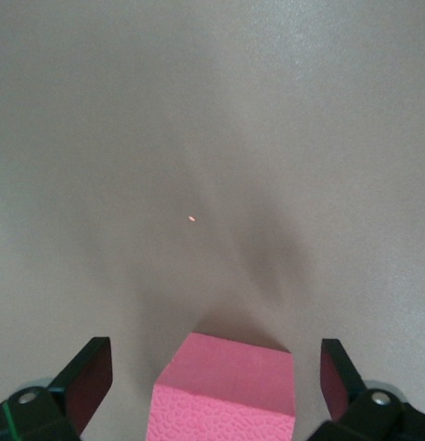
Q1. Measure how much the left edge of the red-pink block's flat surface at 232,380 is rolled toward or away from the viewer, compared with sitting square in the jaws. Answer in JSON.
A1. {"direction": "toward", "degrees": 12}

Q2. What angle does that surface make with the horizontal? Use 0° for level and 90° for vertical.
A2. 90 degrees

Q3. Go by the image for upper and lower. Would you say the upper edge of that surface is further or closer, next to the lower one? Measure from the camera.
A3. further

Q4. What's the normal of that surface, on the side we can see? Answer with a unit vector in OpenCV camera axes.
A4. x=0.18, y=-0.98, z=-0.09

